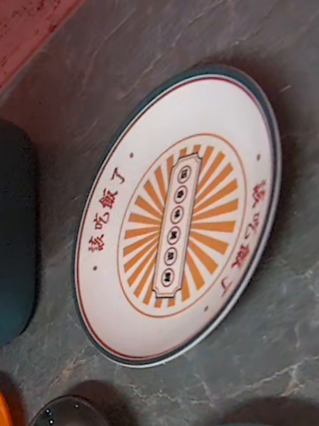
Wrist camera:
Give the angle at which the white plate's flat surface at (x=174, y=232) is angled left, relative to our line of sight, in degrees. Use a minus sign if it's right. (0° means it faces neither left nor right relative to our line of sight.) 49
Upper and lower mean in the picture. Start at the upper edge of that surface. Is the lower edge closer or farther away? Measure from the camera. Closer
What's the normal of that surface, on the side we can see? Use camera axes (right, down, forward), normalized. [-0.74, -0.30, -0.60]
